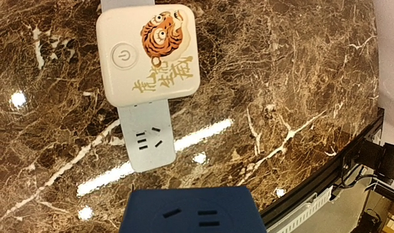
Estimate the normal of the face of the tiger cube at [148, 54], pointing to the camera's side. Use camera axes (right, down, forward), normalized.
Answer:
(0.41, 0.20, -0.89)
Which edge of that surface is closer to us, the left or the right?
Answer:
left
